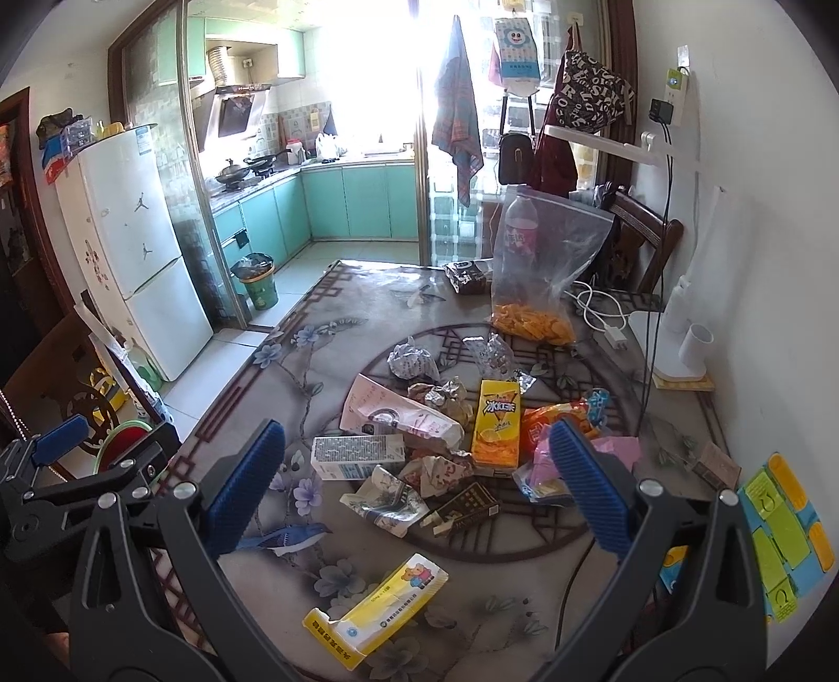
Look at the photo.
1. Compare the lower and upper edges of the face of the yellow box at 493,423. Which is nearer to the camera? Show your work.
Normal (right, down, forward): x=-0.08, y=-0.72, z=-0.69
Result: The lower edge.
